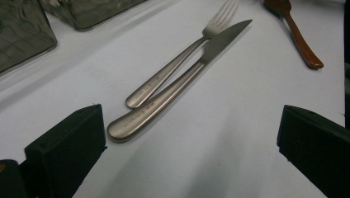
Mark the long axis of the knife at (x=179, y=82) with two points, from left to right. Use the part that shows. (x=116, y=142) and (x=248, y=17)
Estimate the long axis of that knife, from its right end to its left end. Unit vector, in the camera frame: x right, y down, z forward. [-0.60, 0.60, -0.53]
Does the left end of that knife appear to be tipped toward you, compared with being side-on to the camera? yes
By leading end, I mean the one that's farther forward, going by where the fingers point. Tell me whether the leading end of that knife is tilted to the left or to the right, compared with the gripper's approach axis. right
